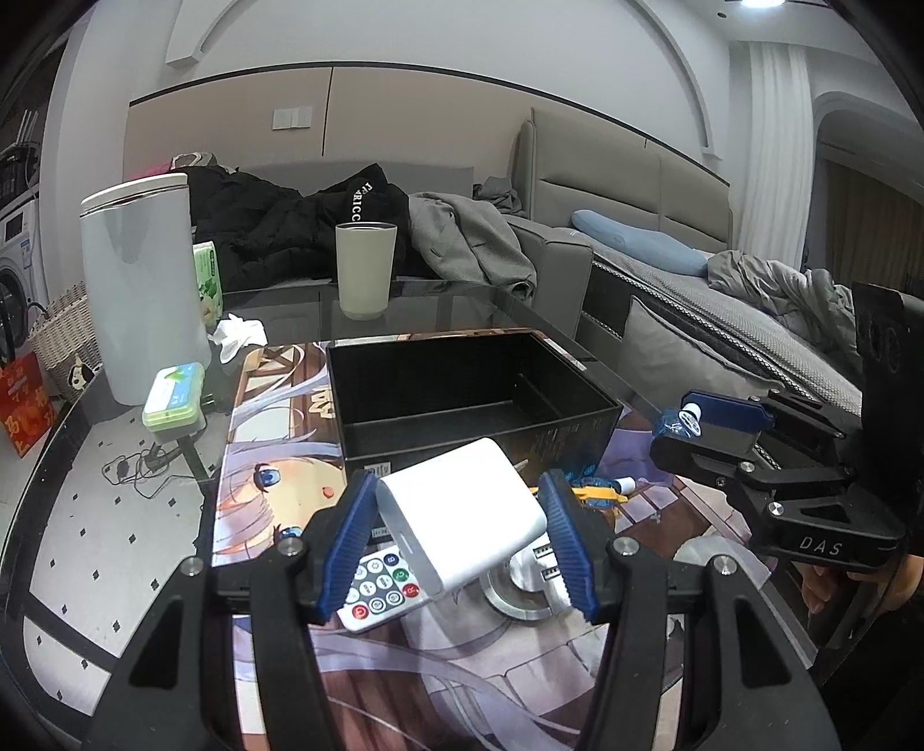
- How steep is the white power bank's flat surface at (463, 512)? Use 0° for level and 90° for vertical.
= 21°.
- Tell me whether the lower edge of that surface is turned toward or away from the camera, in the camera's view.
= Toward.
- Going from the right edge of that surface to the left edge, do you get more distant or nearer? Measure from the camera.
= Nearer.
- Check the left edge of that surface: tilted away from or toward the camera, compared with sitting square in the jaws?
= Toward.
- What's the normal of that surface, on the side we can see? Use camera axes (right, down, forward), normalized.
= (0.24, -0.63, -0.74)
